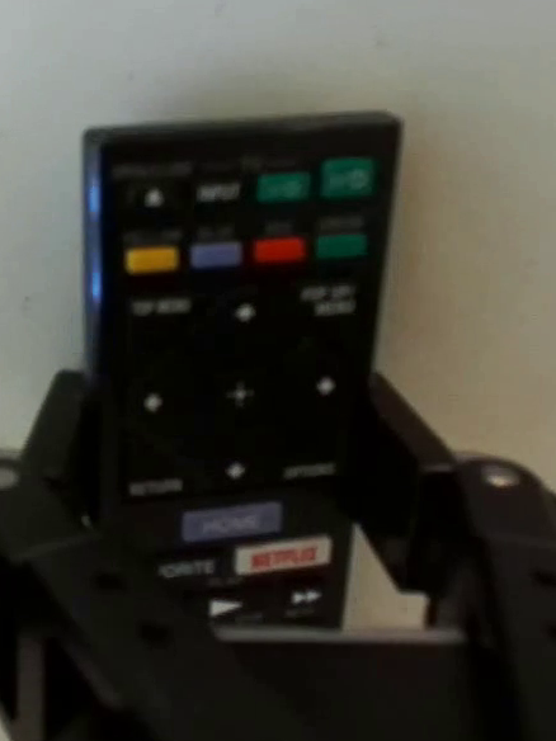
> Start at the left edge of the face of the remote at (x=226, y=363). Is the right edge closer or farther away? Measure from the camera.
farther away
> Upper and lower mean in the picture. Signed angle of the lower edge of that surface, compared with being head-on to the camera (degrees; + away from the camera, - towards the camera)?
24
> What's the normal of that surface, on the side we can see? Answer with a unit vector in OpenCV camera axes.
(0.34, 0.39, -0.86)
